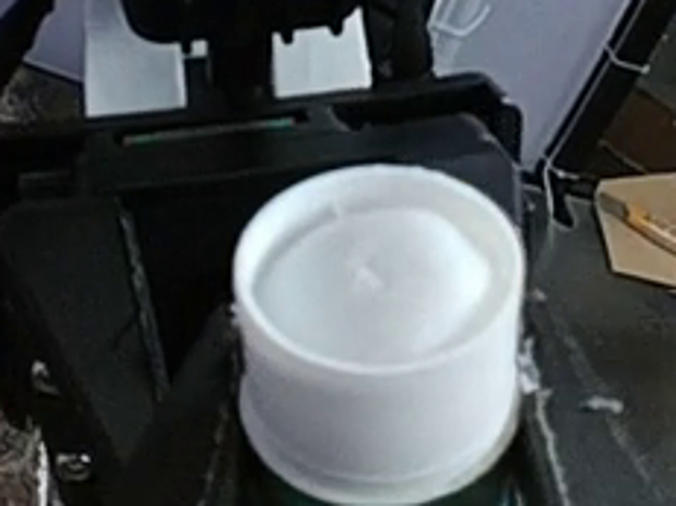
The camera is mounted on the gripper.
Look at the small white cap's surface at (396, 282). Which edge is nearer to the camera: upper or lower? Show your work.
Normal (right, down, forward): (-0.07, -0.39, -0.92)
Result: Lower.
